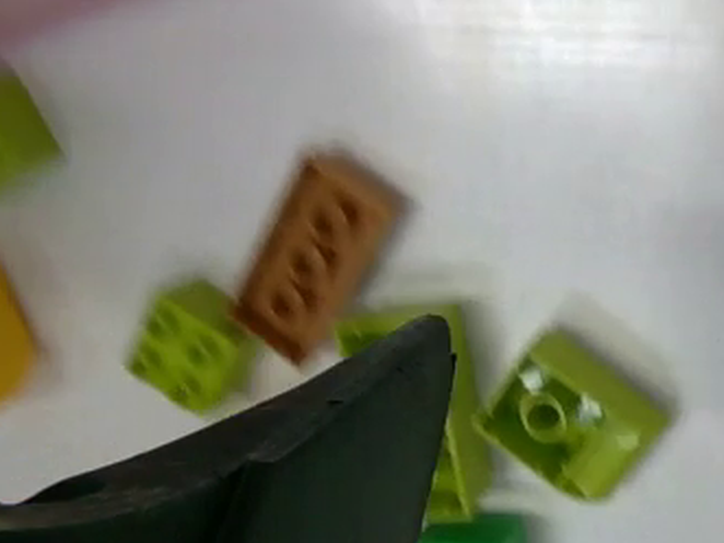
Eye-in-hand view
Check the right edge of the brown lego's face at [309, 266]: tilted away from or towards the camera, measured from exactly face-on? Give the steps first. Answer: Normal (right, down, forward): x=-0.52, y=0.22, z=-0.83
Result: towards
